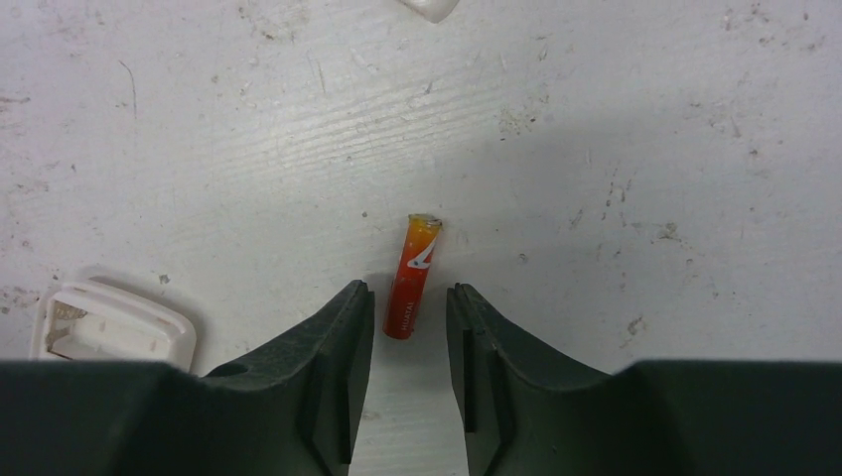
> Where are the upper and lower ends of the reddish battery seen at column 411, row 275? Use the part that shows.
column 427, row 214 and column 395, row 338
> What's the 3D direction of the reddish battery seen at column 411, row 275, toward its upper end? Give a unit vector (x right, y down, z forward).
[0.25, -0.94, -0.23]
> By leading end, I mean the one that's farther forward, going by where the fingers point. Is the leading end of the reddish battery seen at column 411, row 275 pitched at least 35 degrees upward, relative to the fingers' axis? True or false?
True.
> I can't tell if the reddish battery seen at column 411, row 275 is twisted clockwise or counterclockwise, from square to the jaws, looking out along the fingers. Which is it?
Clockwise.
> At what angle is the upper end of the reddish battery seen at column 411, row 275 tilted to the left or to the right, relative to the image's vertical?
15 degrees to the right.
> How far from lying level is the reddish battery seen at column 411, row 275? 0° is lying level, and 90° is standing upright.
2 degrees.
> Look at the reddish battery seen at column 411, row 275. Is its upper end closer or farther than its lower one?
Closer.
